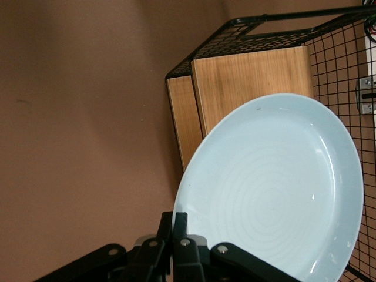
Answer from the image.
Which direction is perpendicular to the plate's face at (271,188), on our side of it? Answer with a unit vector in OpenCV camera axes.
(0.28, 0.12, -0.95)
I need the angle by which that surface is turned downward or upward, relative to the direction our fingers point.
down by 1°
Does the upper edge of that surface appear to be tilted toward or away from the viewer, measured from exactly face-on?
toward
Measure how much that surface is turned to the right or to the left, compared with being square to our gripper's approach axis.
right by 16°
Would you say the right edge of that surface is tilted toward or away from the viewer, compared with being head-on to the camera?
away
